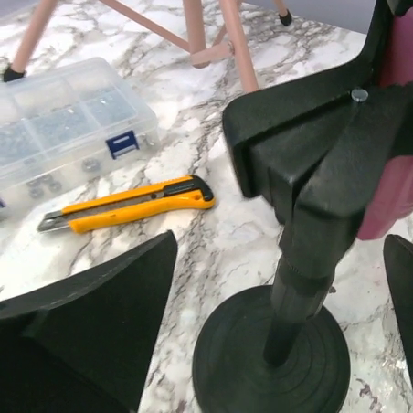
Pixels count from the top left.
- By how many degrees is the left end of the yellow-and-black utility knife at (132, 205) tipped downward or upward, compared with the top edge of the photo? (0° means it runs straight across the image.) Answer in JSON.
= {"direction": "down", "degrees": 14}
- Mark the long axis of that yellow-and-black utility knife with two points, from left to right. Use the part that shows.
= (37, 229) and (211, 186)
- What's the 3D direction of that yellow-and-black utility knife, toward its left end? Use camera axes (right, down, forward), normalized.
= x=-0.97, y=0.25, z=-0.04
